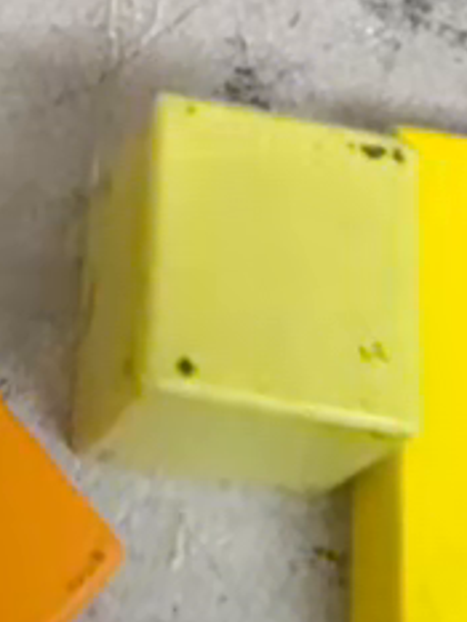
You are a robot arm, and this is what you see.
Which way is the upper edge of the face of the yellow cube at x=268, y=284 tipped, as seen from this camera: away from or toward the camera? Away from the camera
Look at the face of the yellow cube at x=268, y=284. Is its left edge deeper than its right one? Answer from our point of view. No
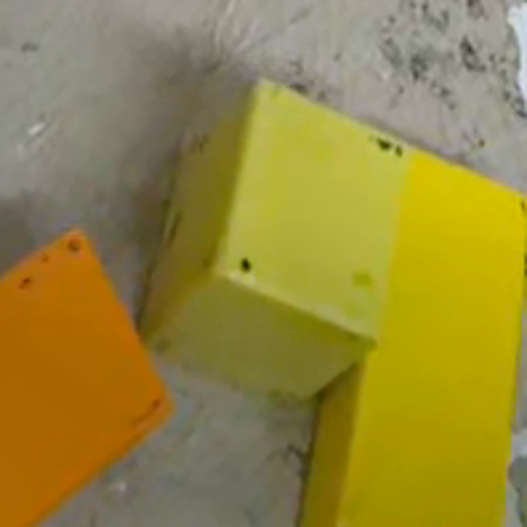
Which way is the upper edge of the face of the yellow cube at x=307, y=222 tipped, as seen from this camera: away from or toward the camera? Away from the camera
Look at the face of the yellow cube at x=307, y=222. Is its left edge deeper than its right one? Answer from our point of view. No
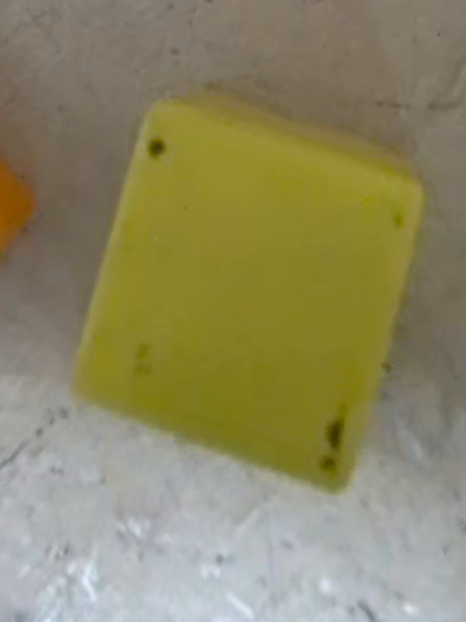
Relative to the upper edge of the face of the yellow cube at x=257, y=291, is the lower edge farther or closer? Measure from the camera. Farther
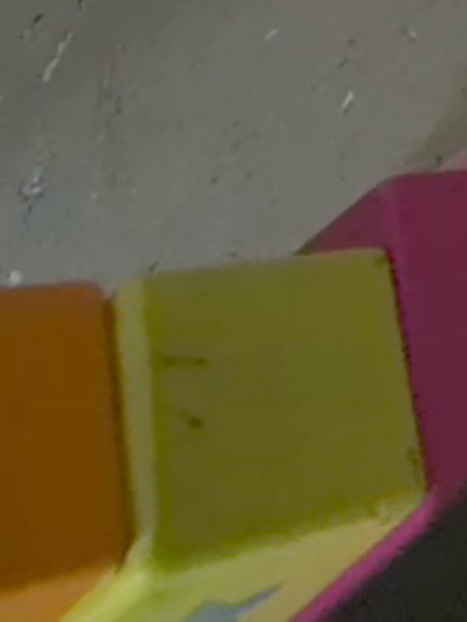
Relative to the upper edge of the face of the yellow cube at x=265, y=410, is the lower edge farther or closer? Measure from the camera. Closer
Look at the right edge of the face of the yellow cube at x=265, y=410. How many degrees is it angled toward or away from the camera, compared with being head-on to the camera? Away from the camera by 33°
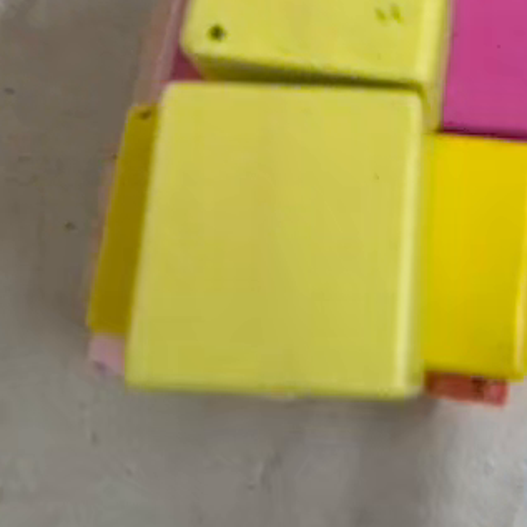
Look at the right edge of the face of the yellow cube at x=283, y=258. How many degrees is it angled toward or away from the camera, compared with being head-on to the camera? Toward the camera by 9°
